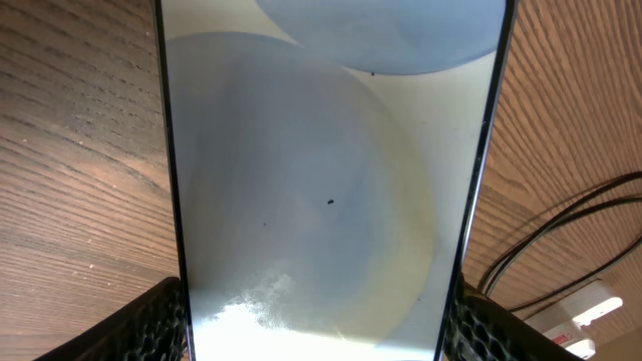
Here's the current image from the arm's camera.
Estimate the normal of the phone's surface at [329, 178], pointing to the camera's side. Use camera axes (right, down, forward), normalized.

[-0.09, 0.28, -0.95]

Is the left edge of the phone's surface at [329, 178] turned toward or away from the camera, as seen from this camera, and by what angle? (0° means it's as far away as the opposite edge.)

Away from the camera by 4 degrees

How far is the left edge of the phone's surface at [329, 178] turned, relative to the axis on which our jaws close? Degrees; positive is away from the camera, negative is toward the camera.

5

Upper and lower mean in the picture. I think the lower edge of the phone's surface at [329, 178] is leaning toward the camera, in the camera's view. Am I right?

No

